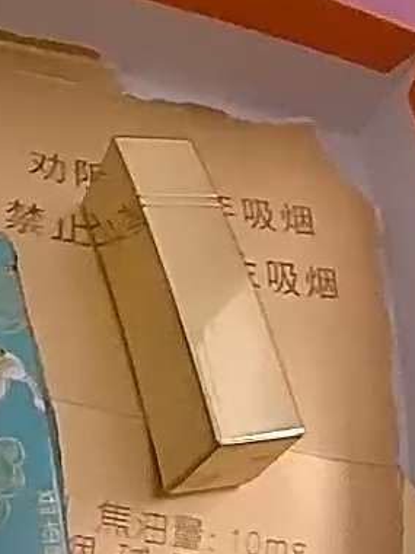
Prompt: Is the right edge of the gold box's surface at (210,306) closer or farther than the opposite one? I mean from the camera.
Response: farther

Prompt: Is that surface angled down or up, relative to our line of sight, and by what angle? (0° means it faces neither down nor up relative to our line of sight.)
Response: up by 37°

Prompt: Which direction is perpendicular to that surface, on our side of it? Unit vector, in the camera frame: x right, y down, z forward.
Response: [0.40, -0.57, -0.72]

